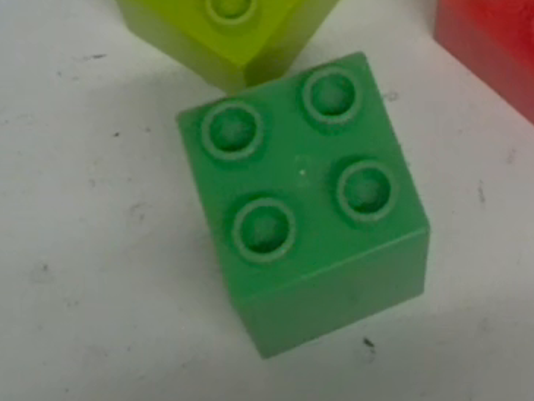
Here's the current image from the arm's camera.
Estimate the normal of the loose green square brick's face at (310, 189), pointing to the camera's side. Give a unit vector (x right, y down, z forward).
(-0.08, -0.32, -0.94)
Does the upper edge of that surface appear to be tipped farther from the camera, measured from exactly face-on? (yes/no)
Yes.
